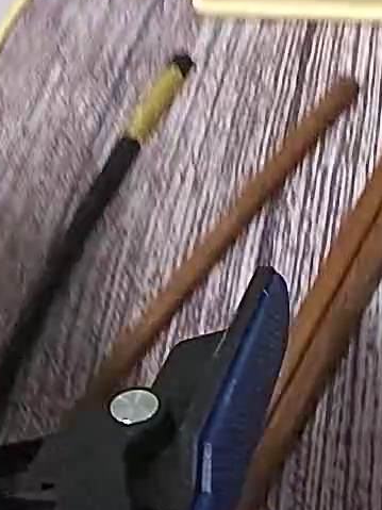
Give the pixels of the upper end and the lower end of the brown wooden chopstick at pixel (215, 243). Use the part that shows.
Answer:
(353, 79) and (83, 408)
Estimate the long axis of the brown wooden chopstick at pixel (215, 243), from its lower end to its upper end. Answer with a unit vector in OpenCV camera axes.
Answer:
(0.64, -0.76, 0.14)
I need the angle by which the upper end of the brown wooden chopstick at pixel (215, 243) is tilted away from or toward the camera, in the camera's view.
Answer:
12 deg away from the camera
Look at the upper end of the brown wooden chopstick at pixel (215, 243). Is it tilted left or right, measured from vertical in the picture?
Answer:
Right
